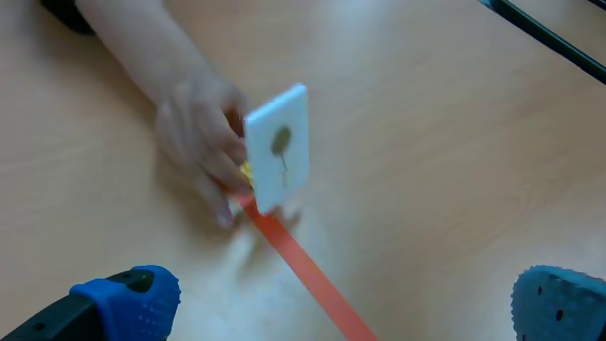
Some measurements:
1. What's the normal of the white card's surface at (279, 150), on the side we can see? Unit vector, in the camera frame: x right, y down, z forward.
[0.74, 0.41, -0.52]
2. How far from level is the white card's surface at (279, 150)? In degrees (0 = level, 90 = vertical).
78°
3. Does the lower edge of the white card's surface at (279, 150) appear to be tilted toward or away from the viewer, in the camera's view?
away
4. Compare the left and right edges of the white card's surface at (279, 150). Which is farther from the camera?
right
